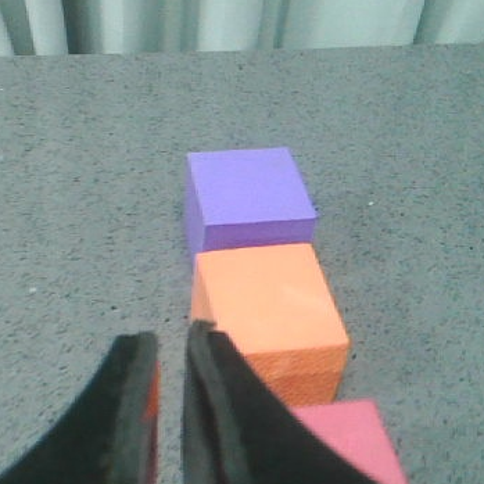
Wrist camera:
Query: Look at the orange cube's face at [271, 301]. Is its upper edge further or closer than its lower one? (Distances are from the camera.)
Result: Further
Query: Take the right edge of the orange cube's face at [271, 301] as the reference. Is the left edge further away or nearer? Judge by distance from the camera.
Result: Nearer
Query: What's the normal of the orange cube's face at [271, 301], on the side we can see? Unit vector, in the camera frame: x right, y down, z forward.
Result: (0.09, -0.69, -0.72)
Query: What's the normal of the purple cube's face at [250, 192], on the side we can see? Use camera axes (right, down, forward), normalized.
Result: (0.09, -0.69, -0.72)
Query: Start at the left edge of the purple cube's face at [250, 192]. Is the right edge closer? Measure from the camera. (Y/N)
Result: N
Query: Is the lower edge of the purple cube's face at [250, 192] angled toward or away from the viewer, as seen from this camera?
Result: Toward
